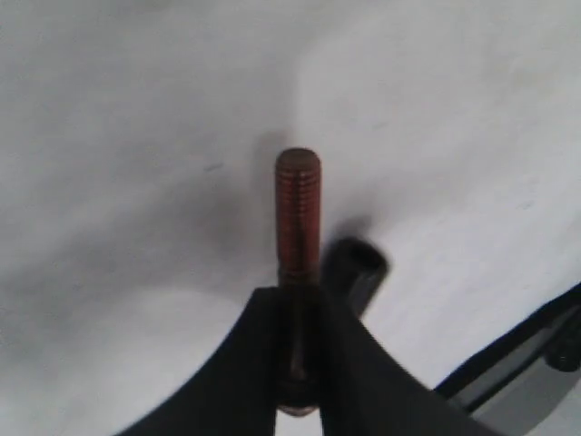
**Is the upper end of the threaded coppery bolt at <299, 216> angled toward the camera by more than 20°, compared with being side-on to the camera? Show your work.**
Ends: upper <298, 148>; lower <300, 285>
Axis, lower to upper (right, down, forward): x=-0.02, y=-0.83, z=-0.56
Result: yes

